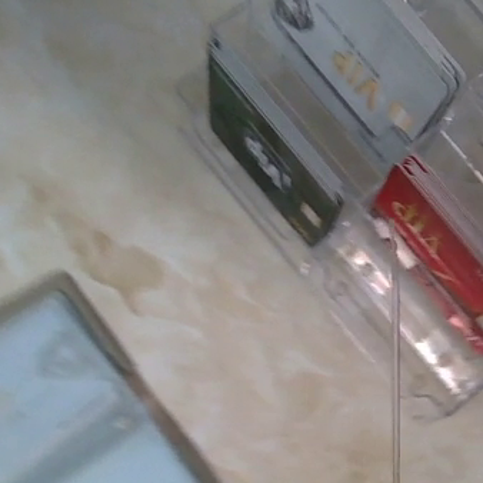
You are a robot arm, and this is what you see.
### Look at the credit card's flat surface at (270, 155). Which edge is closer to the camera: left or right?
the right edge

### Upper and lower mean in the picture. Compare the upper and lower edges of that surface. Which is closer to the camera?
the upper edge

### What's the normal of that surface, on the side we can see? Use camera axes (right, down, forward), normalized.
x=-0.79, y=0.53, z=-0.31

